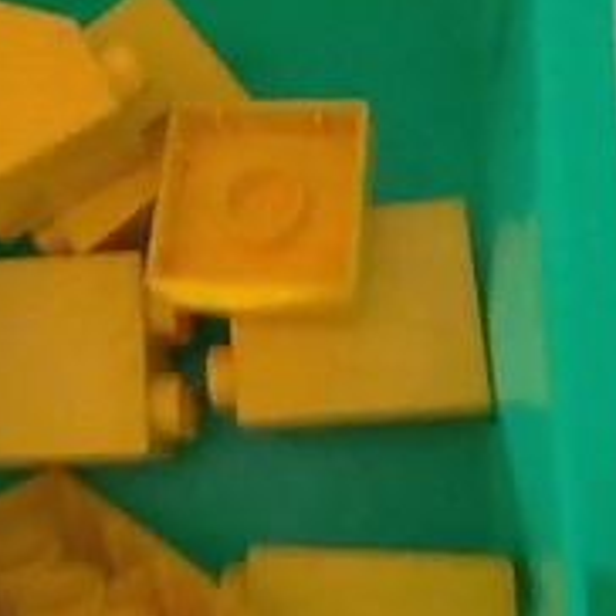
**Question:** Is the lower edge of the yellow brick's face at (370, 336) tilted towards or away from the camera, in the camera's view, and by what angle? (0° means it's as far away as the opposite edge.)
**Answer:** towards by 6 degrees

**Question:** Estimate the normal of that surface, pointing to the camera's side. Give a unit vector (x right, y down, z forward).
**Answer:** x=-0.01, y=-0.13, z=-0.99

